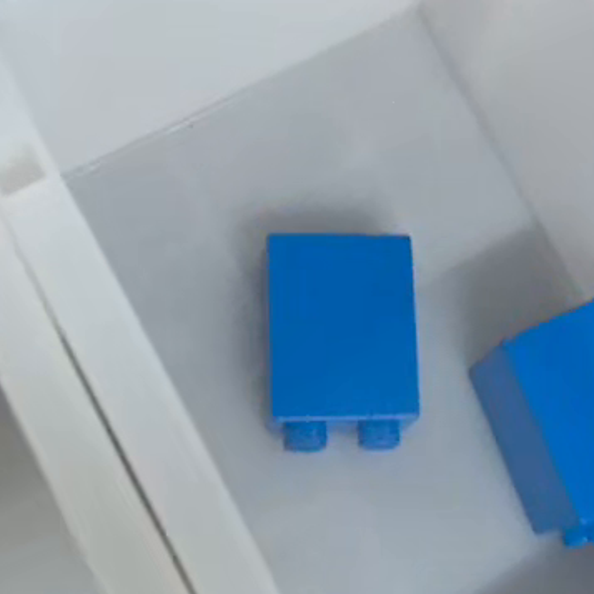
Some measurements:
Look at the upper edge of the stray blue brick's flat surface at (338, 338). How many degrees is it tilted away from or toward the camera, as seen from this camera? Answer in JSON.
{"direction": "away", "degrees": 15}
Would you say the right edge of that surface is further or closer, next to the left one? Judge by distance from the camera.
Further.
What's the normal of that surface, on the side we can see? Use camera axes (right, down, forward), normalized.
(0.11, -0.29, -0.95)
